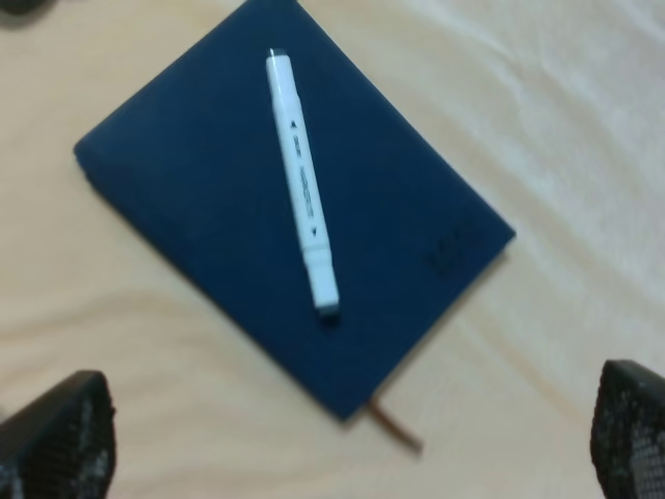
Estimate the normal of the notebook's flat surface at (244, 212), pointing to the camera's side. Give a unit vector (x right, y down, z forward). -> [0.19, -0.11, -0.98]
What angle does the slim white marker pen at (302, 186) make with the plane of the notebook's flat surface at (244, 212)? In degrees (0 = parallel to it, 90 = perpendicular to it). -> 1 degree
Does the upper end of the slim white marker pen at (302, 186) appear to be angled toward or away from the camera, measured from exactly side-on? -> Away
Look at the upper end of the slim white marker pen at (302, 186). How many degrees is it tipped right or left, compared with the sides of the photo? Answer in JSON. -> {"direction": "left", "degrees": 12}
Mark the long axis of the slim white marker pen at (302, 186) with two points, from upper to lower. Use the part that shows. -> (274, 48) and (329, 316)
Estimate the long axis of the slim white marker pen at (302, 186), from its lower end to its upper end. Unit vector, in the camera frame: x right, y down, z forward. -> [-0.20, -0.98, 0.09]
